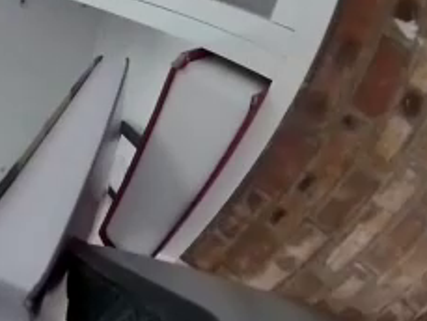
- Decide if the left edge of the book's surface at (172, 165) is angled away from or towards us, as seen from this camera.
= Away
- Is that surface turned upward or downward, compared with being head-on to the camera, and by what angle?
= 23° down
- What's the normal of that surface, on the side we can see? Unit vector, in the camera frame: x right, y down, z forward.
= (-0.30, 0.35, -0.89)
